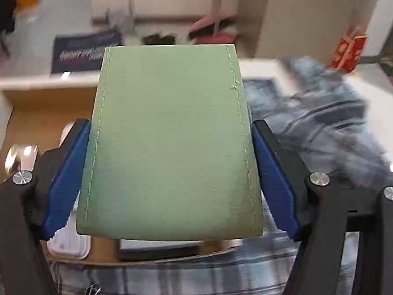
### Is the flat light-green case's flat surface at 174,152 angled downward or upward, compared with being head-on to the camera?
up

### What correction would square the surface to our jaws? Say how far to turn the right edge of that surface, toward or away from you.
turn it 3° away from me

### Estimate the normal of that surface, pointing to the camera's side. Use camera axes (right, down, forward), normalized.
x=0.04, y=-0.38, z=-0.92

